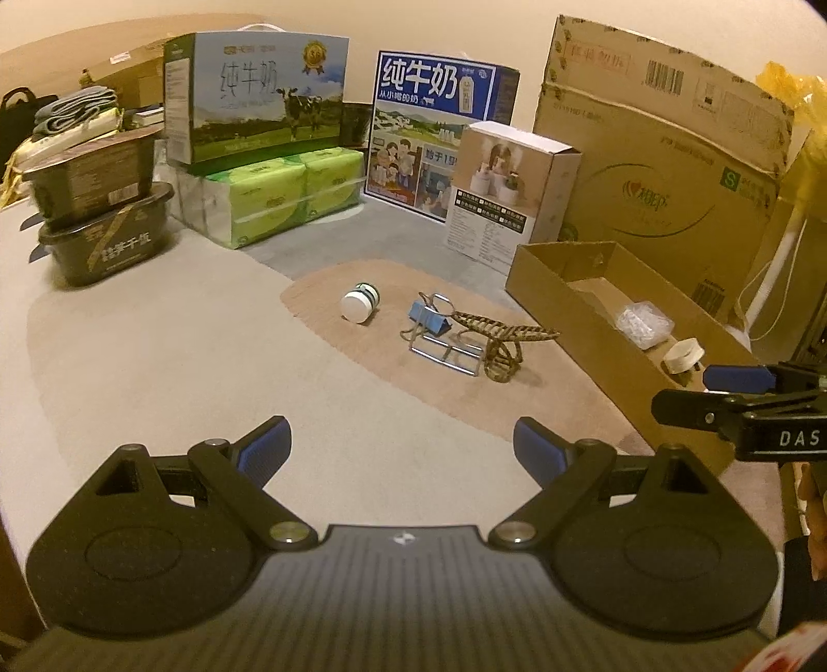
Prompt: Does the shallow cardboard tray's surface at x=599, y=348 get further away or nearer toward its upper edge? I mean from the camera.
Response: nearer

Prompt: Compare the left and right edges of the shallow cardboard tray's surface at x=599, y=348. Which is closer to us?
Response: right

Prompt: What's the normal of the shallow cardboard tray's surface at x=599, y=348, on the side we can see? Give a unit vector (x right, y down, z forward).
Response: x=-0.90, y=0.19, z=-0.39

